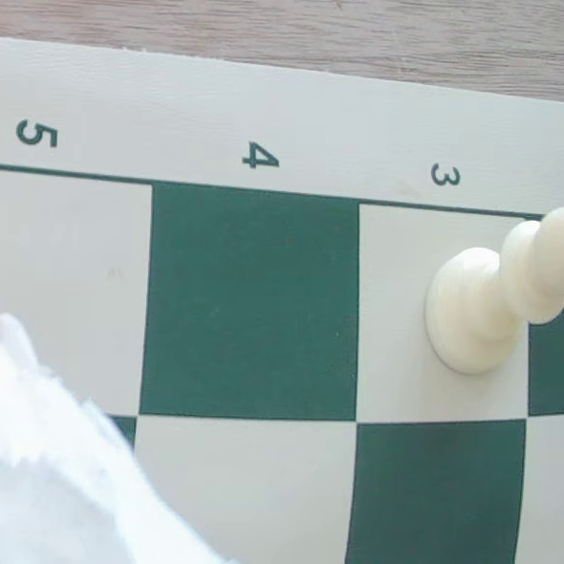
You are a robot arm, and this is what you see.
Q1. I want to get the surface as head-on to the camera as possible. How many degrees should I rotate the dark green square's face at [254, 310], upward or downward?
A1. turn it downward by 16 degrees

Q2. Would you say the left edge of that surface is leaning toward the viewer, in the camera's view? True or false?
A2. true

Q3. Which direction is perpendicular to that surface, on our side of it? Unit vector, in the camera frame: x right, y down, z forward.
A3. [0.35, -0.28, -0.89]

